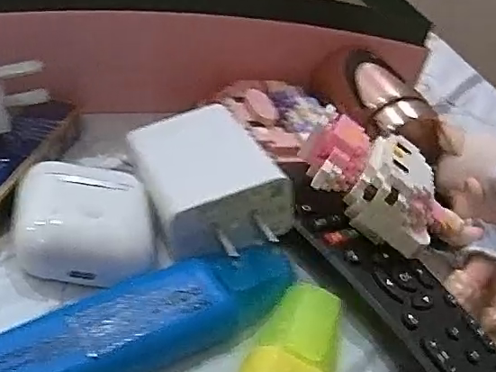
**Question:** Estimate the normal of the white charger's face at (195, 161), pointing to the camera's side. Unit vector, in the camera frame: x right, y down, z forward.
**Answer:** [-0.09, -0.76, -0.64]

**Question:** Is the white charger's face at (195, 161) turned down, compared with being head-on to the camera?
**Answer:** no

